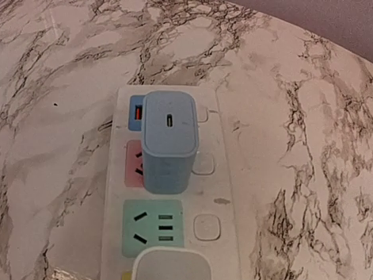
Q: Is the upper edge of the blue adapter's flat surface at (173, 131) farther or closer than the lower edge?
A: farther
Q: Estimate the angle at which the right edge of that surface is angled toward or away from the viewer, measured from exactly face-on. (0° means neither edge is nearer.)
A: away by 5 degrees
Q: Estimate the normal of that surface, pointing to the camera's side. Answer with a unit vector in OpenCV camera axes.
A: [0.12, -0.55, -0.83]
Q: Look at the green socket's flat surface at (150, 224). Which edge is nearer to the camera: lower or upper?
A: lower
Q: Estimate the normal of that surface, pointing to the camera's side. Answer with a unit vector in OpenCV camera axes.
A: [0.11, -0.58, -0.80]
